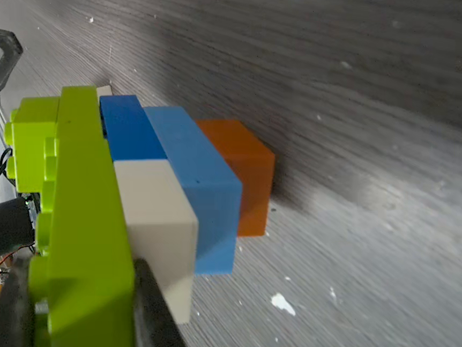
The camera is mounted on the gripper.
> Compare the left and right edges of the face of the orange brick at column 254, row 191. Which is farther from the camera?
The right edge
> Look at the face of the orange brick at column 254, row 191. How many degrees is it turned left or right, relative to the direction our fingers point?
Right by 5°
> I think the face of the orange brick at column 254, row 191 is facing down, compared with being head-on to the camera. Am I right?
Yes
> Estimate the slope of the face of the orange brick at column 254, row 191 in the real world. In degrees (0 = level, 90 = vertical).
69°
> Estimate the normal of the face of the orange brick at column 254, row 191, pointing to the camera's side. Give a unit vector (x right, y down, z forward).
x=0.38, y=0.50, z=-0.78
